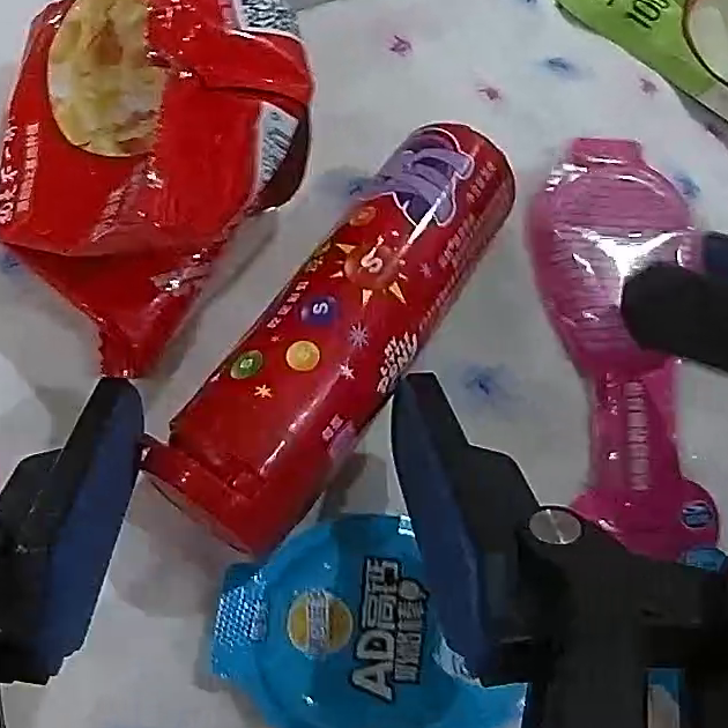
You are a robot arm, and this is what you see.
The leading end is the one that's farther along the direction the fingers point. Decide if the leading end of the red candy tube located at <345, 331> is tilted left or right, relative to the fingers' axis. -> right
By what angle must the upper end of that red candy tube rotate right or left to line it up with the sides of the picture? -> turn it left by 34 degrees
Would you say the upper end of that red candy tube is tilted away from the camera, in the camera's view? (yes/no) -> yes
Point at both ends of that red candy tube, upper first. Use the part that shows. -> <475, 130> and <206, 525>
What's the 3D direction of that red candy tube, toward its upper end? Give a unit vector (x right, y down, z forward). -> (0.49, -0.76, 0.43)
